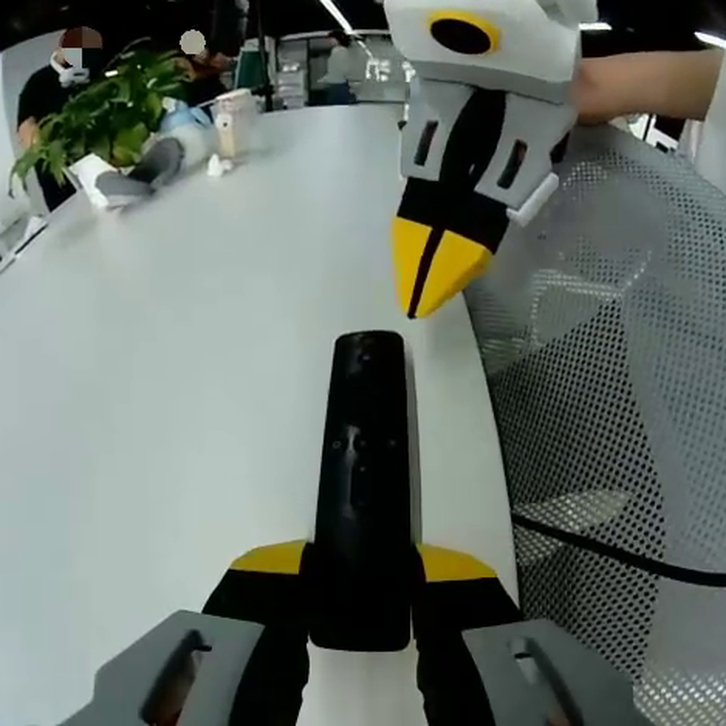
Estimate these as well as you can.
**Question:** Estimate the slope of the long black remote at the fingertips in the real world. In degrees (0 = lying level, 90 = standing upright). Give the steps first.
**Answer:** Ends: lower (351, 649); upper (375, 331)
Axis, upper to lower (right, down, forward): x=-0.07, y=0.81, z=-0.58
Up: x=0.00, y=-0.63, z=-0.78
Result: 4°

